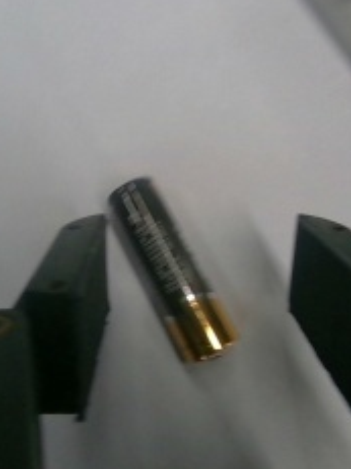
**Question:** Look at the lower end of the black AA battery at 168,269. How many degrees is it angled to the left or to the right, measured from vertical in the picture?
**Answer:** to the right by 26 degrees

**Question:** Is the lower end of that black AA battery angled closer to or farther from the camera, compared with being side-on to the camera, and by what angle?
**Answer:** closer to the camera by 1 degree

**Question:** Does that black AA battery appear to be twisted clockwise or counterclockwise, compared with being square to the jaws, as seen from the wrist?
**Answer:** counterclockwise

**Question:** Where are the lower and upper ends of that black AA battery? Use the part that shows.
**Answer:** 211,359 and 125,183

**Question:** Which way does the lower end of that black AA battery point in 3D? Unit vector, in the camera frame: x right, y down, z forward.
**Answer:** [0.44, 0.89, -0.08]

